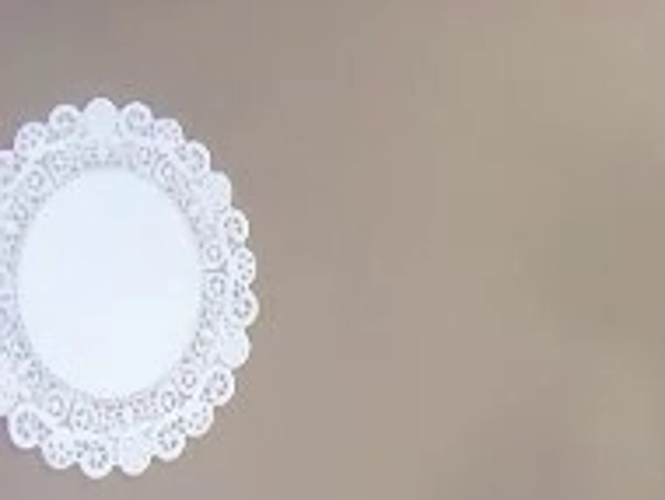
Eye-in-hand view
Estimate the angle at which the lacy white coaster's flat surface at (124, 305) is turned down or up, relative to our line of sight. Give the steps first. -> Normal (right, down, forward): x=0.67, y=-0.20, z=-0.72
Result: 14° up
